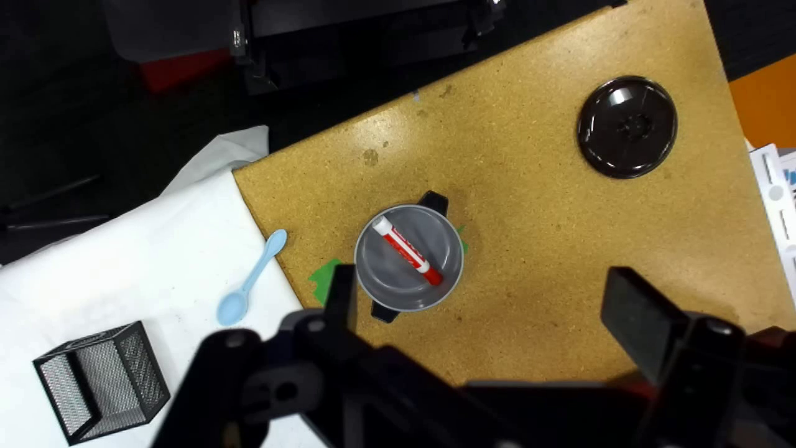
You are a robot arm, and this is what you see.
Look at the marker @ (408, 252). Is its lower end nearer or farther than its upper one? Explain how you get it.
Ends: lower (439, 283); upper (377, 221)
Axis, upper to lower (right, down, forward): [0.63, 0.65, 0.43]
Result: Farther.
